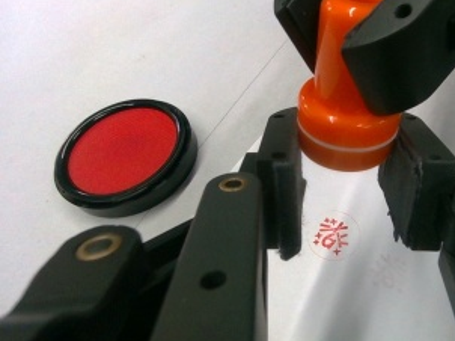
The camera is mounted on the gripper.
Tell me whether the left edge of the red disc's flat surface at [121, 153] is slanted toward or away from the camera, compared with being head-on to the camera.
away from the camera

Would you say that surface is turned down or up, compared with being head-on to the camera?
up

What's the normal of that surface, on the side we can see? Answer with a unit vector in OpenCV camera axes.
(-0.27, -0.54, -0.79)

